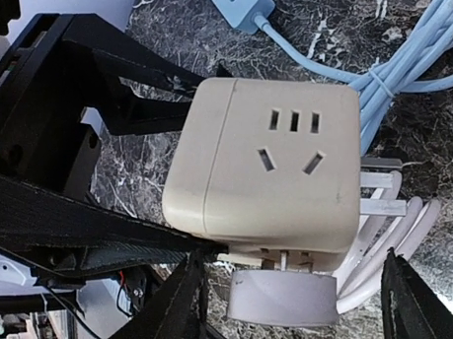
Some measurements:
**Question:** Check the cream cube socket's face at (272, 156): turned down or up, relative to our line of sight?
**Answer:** up

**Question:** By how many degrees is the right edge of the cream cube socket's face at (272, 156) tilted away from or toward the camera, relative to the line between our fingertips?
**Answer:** 1 deg away from the camera

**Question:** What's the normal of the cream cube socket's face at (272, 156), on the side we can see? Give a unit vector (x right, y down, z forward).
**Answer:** (-0.18, -0.45, -0.87)

